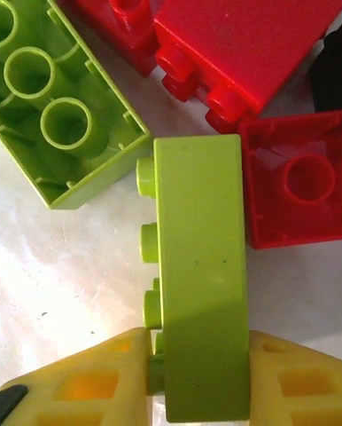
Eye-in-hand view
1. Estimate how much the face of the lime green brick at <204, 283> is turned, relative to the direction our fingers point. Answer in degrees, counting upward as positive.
26
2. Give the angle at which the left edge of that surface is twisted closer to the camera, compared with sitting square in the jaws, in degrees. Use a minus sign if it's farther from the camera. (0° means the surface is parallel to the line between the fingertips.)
0
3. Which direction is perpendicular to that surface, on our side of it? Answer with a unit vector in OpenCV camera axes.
[-0.07, -0.01, -1.00]
